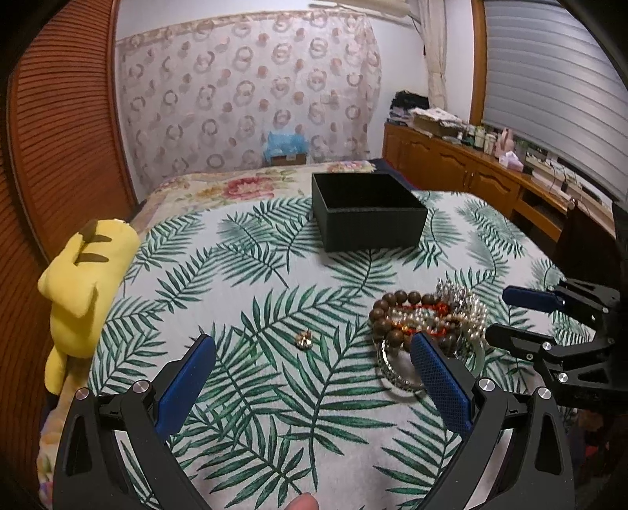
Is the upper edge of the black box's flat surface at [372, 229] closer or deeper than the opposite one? closer
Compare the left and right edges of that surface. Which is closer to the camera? the left edge
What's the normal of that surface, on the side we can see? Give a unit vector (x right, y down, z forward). x=0.13, y=0.63, z=-0.76
